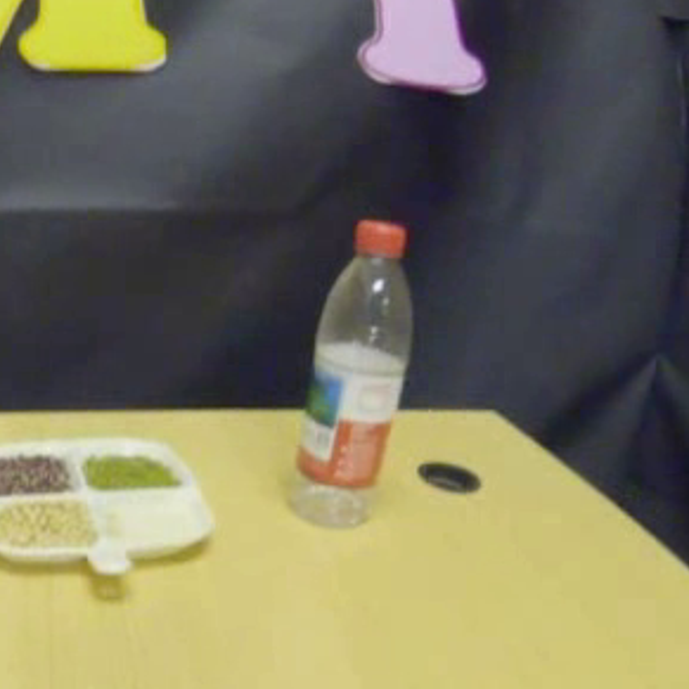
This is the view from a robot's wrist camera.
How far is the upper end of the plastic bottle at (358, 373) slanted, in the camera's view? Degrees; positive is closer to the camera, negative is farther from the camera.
12

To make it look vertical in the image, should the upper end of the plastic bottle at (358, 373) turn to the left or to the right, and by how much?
turn it left by 11°

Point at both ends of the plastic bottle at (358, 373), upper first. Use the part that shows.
(381, 220) and (324, 525)

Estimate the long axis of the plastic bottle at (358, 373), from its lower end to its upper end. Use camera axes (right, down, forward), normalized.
[0.16, -0.97, -0.16]

